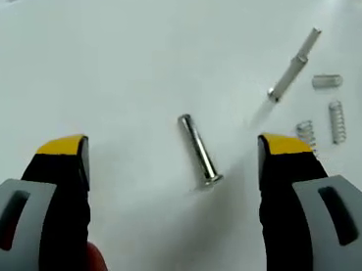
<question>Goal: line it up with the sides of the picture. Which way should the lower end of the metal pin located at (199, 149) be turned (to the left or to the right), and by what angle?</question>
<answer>turn it to the left by 23°</answer>
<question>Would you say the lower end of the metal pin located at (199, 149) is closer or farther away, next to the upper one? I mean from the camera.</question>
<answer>closer</answer>
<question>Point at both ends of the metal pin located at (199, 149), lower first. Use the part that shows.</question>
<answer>(214, 184) and (184, 114)</answer>
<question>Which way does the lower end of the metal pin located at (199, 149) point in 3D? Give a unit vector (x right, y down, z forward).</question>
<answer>(0.33, 0.88, -0.34)</answer>
